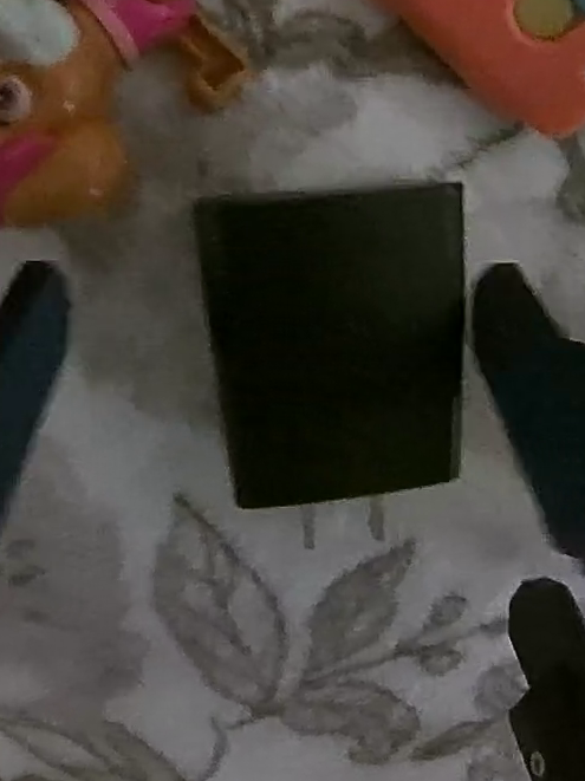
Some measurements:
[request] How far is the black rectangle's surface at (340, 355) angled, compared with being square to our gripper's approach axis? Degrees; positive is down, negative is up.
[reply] -21
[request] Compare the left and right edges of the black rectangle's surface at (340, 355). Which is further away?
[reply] the right edge
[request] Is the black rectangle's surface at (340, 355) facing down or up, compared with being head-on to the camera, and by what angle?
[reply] 16° down
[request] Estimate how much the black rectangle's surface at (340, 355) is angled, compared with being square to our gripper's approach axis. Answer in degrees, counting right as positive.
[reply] 2
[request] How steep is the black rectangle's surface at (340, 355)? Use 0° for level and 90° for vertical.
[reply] 4°
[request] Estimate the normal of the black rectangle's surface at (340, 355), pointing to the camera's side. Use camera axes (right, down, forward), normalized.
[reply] (0.09, 0.31, -0.95)
